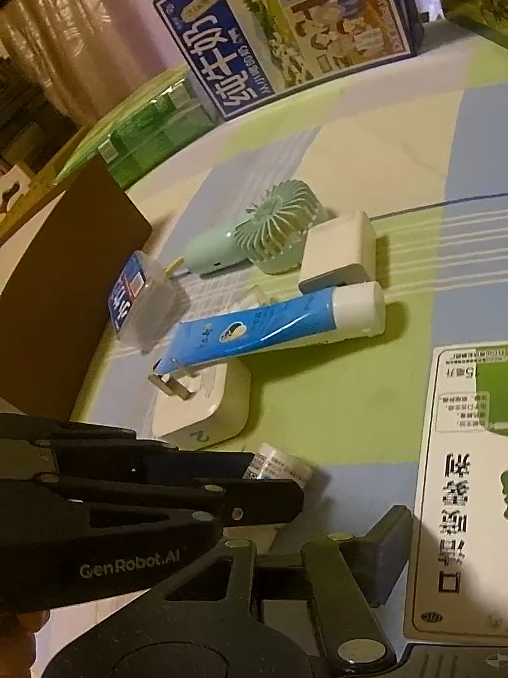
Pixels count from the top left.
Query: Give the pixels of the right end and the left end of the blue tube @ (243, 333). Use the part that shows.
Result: (337, 309) and (150, 360)
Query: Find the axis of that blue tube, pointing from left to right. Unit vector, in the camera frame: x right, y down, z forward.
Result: [0.82, -0.19, -0.54]
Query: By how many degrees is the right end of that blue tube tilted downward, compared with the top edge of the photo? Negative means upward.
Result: -15
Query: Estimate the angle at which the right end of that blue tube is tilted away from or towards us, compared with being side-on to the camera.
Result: 36 degrees towards us
